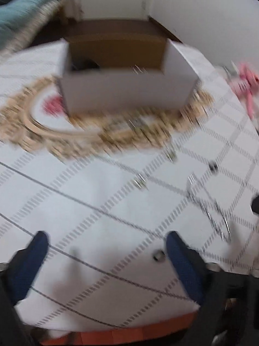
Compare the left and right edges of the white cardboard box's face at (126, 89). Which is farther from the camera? The right edge.
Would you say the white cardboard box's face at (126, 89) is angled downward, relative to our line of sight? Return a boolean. True
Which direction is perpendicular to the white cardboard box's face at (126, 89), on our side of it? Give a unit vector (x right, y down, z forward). (0.13, 0.93, -0.35)
